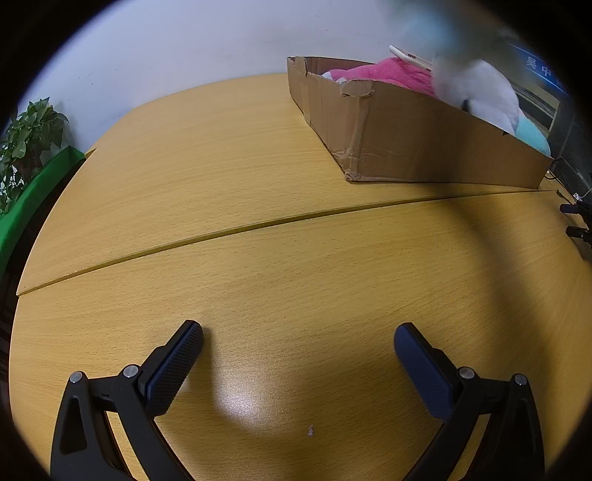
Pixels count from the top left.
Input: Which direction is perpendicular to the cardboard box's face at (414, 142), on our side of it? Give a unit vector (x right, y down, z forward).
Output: [0.16, 0.76, -0.63]
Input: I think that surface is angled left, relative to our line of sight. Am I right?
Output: No
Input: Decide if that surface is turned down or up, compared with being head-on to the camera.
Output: Down
